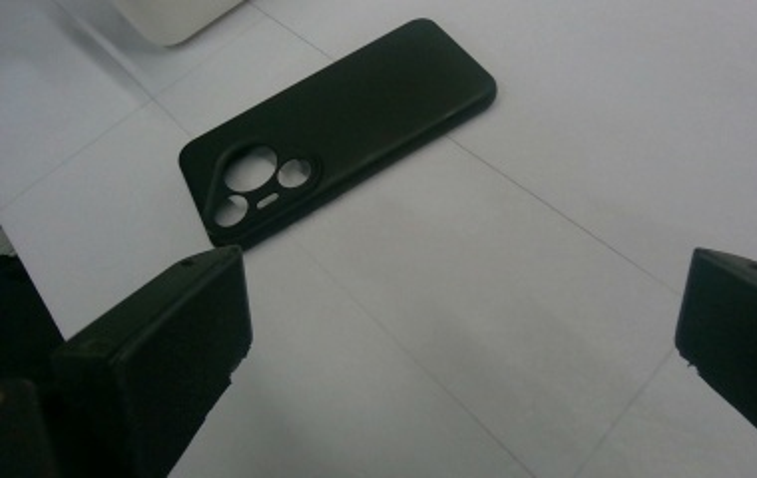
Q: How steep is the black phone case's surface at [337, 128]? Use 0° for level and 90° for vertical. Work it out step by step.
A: Normal (right, down, forward): (-0.21, -0.42, -0.88)
Up: (-0.22, -0.42, -0.88)
Result: 0 degrees.
